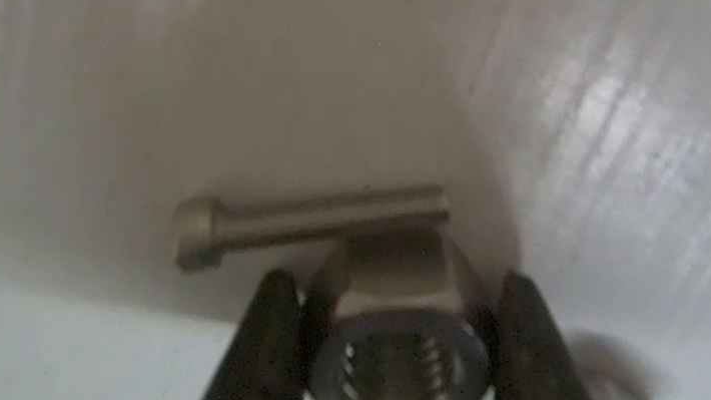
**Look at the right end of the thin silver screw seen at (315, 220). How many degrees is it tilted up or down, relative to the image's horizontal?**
8° up

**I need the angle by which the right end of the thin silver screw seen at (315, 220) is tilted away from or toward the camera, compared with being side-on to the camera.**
7° toward the camera

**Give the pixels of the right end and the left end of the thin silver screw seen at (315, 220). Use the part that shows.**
(448, 202) and (173, 238)

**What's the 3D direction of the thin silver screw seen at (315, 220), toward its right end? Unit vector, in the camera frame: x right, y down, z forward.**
(0.99, -0.10, -0.06)

